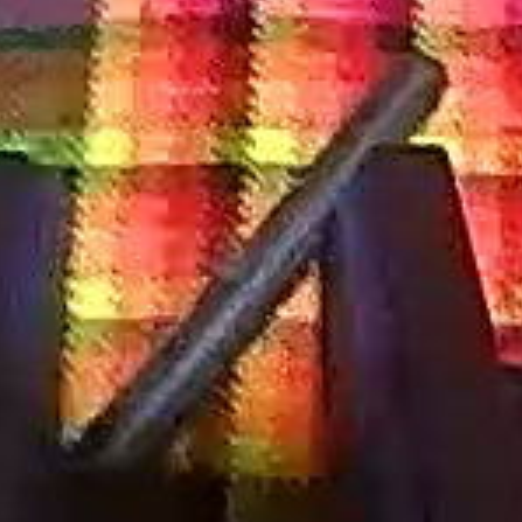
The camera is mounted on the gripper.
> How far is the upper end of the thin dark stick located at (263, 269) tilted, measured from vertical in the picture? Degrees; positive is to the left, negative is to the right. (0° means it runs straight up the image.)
-38
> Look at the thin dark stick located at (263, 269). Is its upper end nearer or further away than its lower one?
further away
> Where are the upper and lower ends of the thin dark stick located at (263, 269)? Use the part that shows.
(426, 53) and (96, 482)
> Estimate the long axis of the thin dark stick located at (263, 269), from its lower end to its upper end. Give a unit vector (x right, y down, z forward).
[0.59, -0.78, 0.22]
